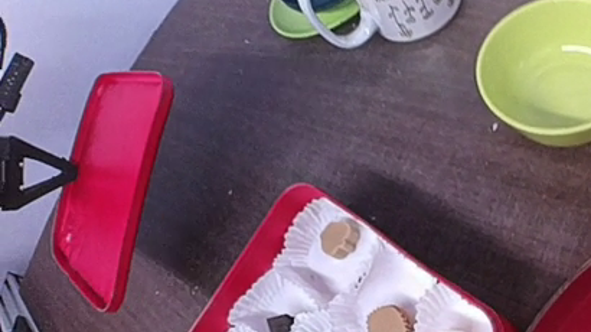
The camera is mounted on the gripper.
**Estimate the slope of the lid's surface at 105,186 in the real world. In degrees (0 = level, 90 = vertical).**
15 deg.

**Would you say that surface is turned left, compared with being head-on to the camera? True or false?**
True.

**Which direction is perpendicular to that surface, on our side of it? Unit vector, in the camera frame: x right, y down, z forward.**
[-0.70, -0.22, -0.68]

